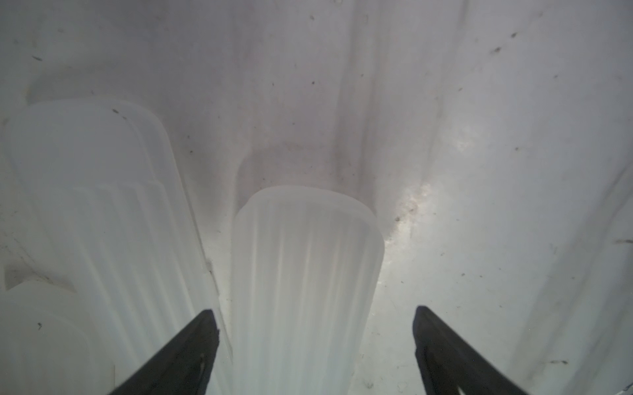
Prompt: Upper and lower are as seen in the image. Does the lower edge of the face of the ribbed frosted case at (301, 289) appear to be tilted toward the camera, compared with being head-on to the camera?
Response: no

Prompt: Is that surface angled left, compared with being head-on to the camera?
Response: yes

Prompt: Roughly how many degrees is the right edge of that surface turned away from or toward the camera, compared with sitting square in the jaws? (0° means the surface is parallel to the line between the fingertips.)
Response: toward by 5 degrees

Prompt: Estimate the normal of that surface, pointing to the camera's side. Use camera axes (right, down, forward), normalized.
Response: [-0.07, 0.36, -0.93]

